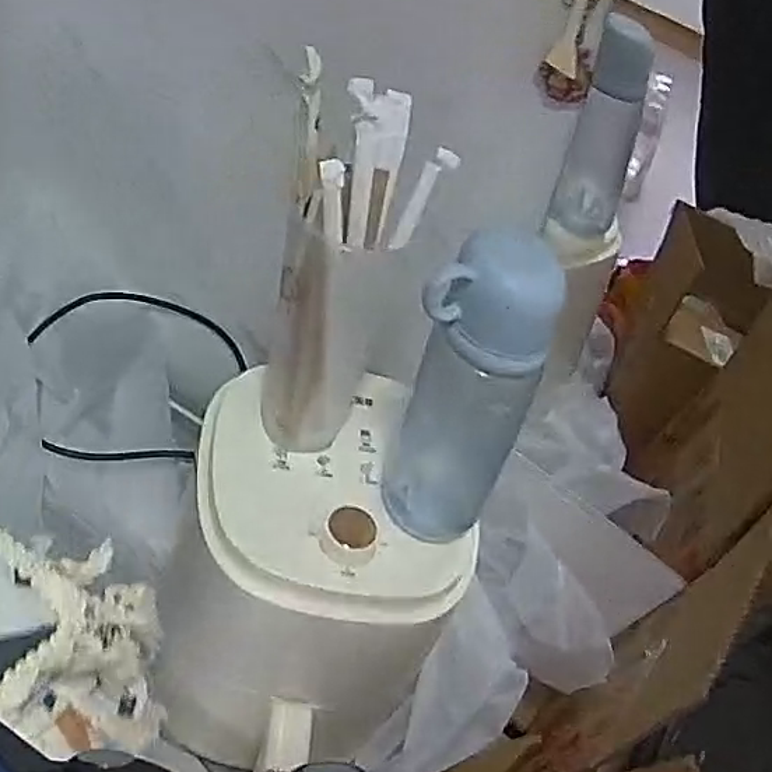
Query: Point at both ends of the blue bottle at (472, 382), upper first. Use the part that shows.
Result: (515, 225) and (418, 536)
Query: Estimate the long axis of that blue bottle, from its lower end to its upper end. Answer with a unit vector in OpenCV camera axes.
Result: (0.21, -0.73, -0.65)
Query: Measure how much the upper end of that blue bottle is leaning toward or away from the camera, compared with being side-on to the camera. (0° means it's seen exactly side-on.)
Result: 40 degrees toward the camera.
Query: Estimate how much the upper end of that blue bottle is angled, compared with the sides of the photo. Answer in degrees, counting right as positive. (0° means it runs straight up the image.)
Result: 17
